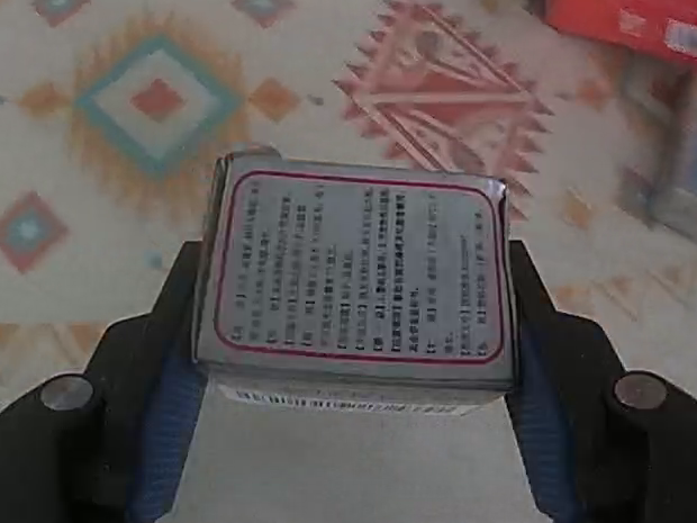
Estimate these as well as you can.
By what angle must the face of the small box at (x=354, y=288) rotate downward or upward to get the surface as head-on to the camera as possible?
turn it 21° downward
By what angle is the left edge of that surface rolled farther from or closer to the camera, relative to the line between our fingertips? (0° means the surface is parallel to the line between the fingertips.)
4° closer to the camera
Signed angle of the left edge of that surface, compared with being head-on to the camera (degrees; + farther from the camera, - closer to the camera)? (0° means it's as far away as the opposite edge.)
-5
